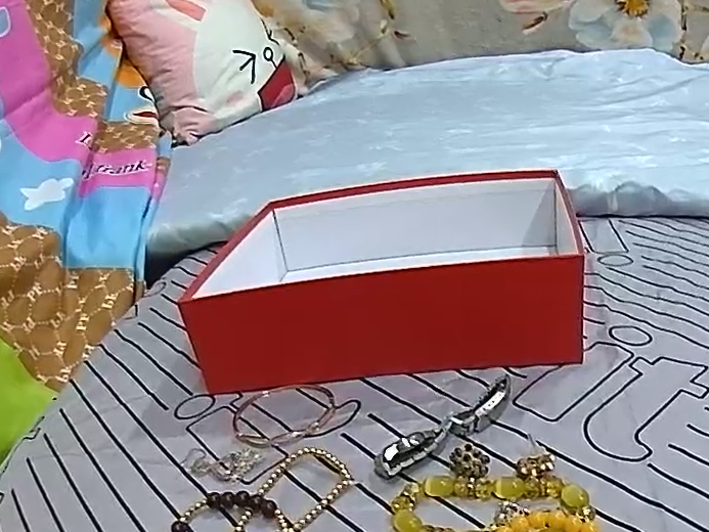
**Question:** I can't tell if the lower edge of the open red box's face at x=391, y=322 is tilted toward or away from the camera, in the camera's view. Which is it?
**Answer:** Away from the camera.

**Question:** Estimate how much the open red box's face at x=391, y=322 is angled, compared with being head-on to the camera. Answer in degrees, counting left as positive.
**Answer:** 8

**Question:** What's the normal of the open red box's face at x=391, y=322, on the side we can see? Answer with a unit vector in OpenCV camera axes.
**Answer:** [-0.17, 0.42, -0.89]

